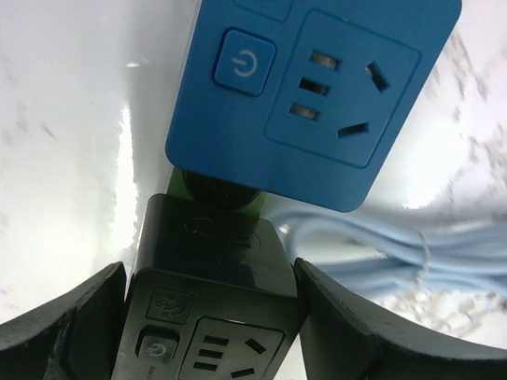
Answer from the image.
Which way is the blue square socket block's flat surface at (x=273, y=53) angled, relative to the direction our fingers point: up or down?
Up

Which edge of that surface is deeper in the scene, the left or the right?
The right edge

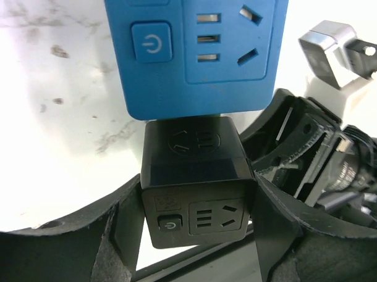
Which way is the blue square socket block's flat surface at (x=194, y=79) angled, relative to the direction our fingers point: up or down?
Up

